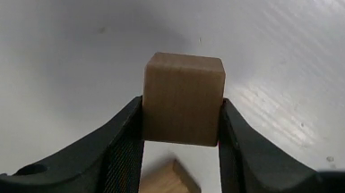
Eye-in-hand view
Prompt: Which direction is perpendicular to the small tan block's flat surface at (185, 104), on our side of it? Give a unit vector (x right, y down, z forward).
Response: [-0.06, 0.22, -0.97]

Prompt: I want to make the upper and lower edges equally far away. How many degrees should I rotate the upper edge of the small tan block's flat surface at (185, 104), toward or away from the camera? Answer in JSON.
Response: {"turn": "away", "degrees": 14}

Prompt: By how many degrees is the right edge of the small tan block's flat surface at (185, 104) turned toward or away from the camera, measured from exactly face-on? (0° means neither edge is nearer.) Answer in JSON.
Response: {"direction": "toward", "degrees": 2}

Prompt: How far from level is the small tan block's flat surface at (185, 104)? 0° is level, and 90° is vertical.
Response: 9 deg

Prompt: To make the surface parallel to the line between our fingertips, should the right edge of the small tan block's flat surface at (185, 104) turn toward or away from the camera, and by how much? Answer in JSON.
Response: {"turn": "toward", "degrees": 1}

